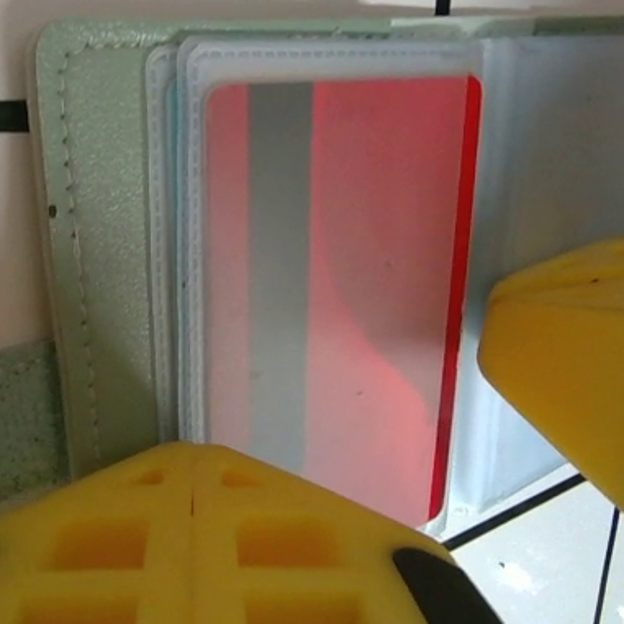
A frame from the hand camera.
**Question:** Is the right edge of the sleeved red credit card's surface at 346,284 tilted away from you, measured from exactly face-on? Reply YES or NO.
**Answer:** YES

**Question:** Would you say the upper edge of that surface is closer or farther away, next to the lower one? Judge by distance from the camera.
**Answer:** closer

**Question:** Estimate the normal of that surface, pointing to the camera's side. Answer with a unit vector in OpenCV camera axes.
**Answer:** [0.64, 0.28, -0.72]

